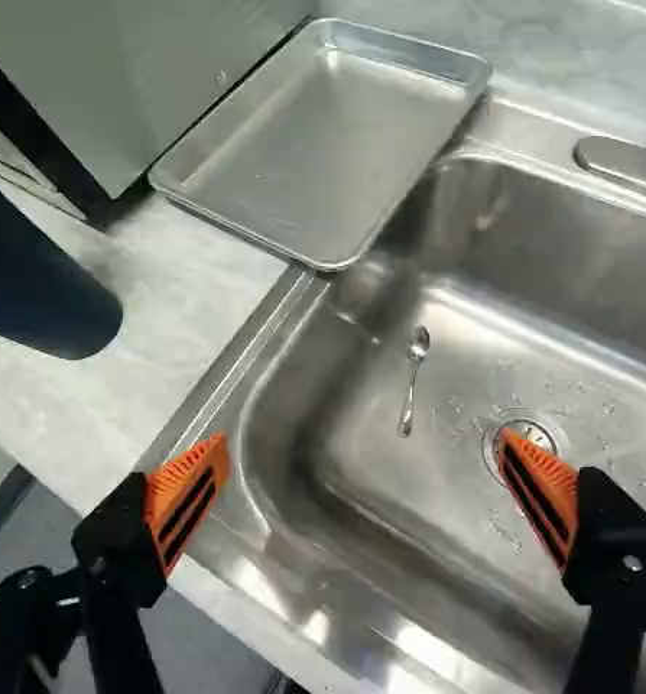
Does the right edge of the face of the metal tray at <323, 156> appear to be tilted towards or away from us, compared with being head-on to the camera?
Towards.
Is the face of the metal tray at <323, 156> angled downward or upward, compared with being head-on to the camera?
Up.
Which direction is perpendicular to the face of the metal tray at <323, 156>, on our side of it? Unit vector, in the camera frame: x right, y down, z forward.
[-0.15, -0.41, -0.90]
